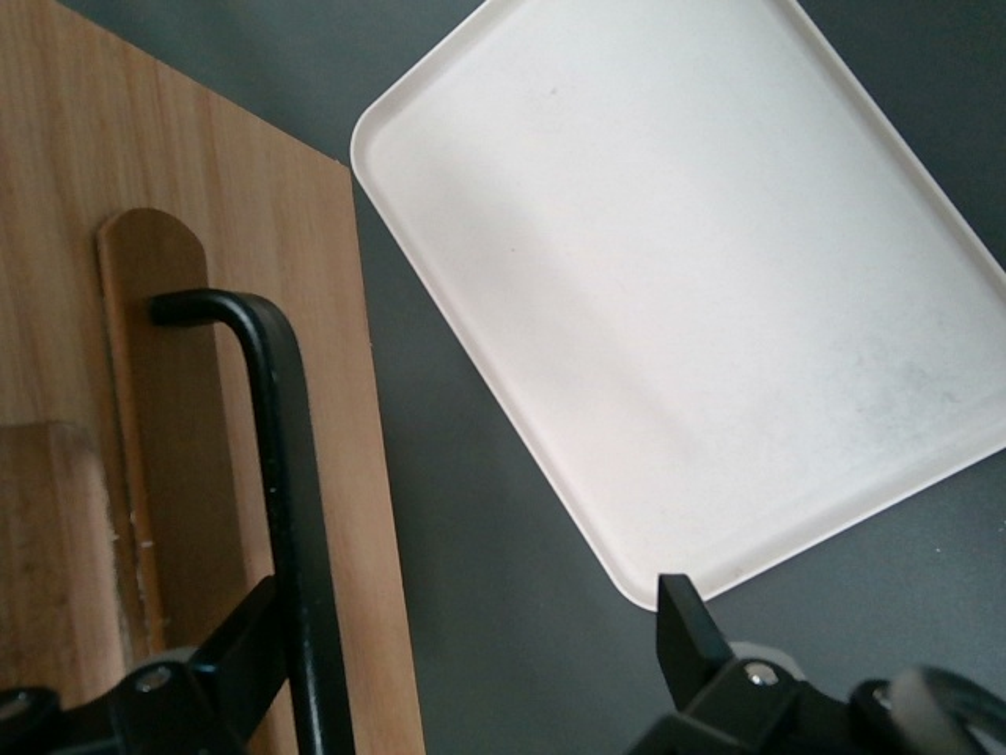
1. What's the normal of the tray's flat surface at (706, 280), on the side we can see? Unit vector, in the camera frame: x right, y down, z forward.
[-0.30, 0.06, -0.95]
